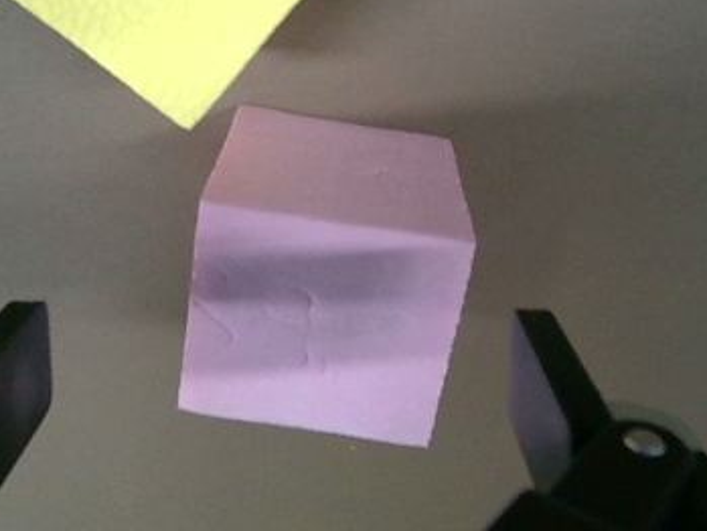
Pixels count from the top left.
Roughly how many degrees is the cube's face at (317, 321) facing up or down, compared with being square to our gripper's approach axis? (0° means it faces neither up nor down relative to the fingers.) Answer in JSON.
{"direction": "down", "degrees": 11}

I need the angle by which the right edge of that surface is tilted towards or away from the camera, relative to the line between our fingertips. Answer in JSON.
{"direction": "towards", "degrees": 2}

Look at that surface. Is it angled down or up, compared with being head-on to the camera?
Down.

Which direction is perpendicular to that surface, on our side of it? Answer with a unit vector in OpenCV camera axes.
[-0.01, 0.52, -0.86]

